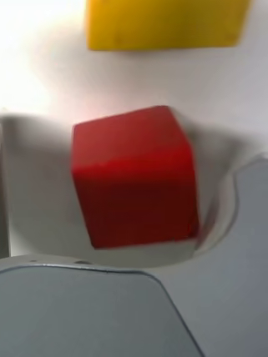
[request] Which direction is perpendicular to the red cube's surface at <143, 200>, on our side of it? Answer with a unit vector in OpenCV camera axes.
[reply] (0.15, 0.54, -0.83)
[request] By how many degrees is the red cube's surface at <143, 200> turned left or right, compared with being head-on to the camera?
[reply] right by 12°
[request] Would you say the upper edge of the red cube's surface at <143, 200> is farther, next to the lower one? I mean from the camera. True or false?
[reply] false
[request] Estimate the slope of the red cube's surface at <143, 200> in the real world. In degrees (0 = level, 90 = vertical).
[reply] 2°
